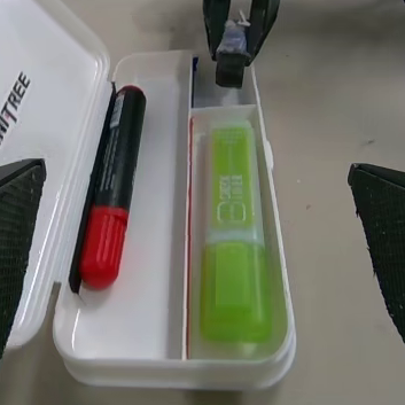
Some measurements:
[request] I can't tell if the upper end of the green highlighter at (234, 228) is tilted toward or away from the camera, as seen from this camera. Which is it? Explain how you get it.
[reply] Ends: upper (233, 122); lower (236, 342)
Axis, lower to upper (right, down, forward): x=0.04, y=-0.76, z=0.65
Result: away
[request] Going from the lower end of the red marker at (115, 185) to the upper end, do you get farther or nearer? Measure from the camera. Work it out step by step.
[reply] Ends: upper (134, 86); lower (95, 288)
Axis, lower to upper (right, down, forward): x=0.01, y=-0.77, z=0.63
Result: farther
